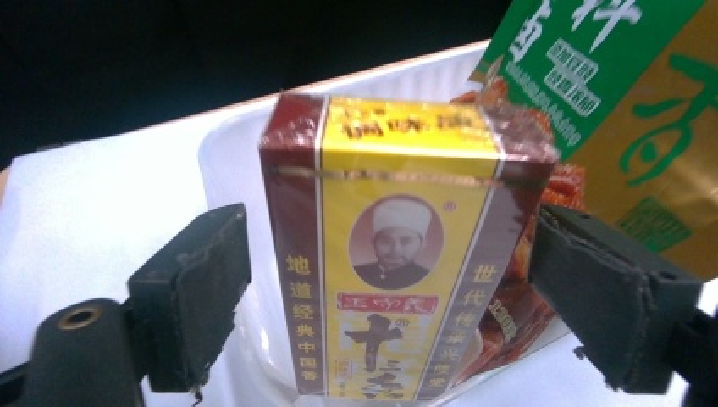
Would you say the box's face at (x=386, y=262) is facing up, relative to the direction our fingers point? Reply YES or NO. NO
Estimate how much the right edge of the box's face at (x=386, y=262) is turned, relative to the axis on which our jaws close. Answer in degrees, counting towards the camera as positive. 1
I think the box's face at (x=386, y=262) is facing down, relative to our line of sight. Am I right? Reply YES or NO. YES
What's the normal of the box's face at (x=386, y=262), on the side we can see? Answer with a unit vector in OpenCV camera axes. x=-0.01, y=0.58, z=-0.82
